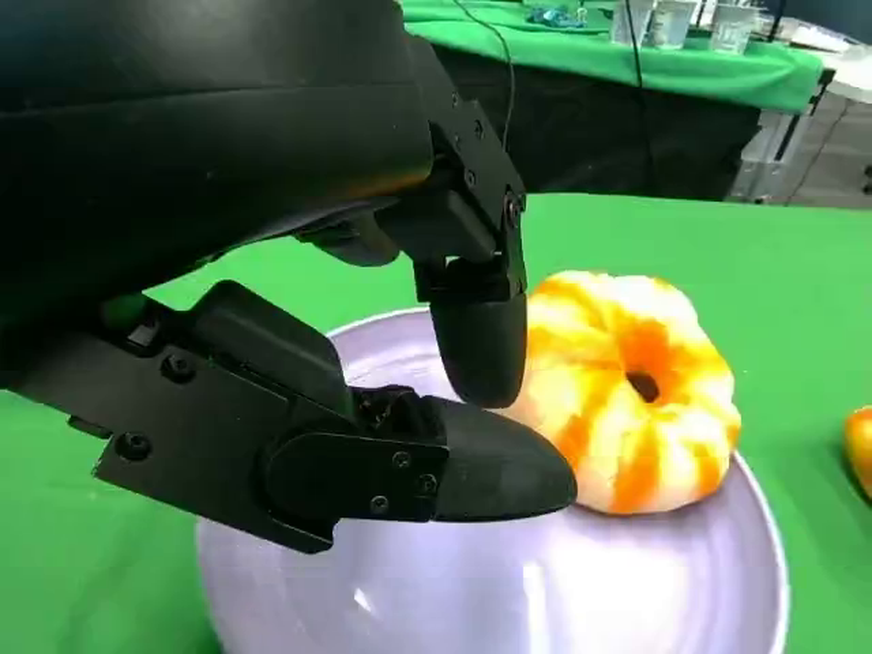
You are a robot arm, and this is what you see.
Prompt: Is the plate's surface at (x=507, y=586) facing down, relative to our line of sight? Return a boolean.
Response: false

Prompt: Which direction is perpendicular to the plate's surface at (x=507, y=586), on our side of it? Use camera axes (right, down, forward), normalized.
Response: (0.06, -0.82, -0.57)

